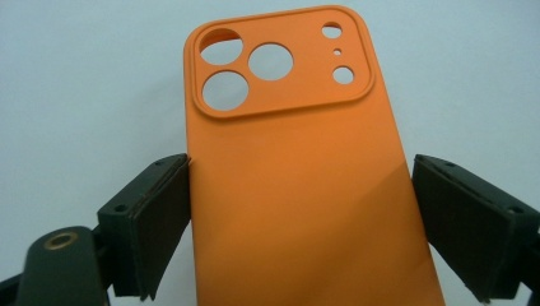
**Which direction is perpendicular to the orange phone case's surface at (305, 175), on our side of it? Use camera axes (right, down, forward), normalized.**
x=-0.03, y=-0.25, z=-0.97

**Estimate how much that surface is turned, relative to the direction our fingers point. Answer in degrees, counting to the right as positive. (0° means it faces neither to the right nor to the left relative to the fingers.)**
-2

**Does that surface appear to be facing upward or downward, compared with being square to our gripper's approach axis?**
upward

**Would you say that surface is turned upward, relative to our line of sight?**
yes

